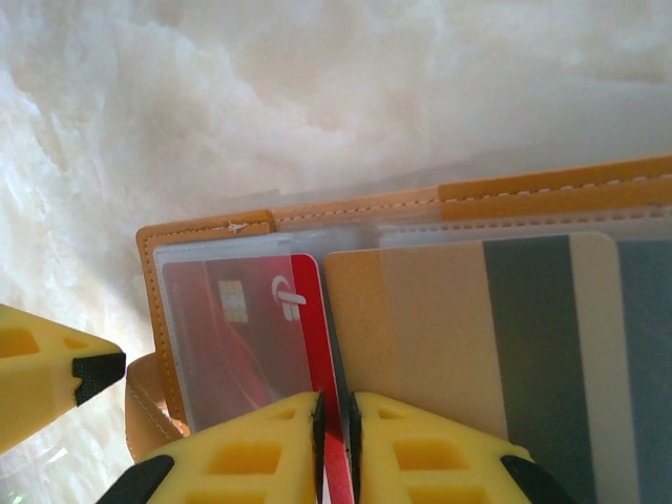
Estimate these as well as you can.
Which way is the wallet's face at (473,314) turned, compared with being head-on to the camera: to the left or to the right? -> to the left
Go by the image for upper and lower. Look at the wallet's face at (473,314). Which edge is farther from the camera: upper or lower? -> the lower edge
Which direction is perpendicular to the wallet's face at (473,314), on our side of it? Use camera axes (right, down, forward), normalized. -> (-0.57, 0.18, -0.80)
